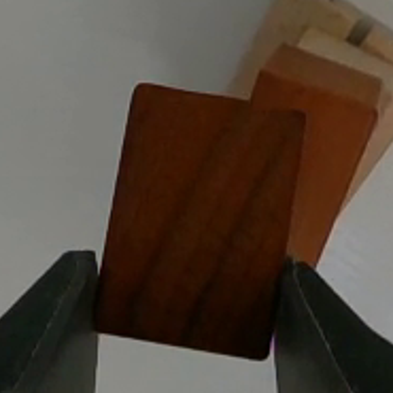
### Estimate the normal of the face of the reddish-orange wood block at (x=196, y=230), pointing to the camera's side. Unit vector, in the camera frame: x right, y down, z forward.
x=0.00, y=-0.05, z=-1.00

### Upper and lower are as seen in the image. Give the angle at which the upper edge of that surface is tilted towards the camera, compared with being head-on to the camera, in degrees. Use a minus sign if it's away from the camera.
-1

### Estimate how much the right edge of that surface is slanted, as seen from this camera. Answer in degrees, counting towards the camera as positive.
0

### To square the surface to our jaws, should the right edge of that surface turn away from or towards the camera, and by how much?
turn it 1 degree away from the camera

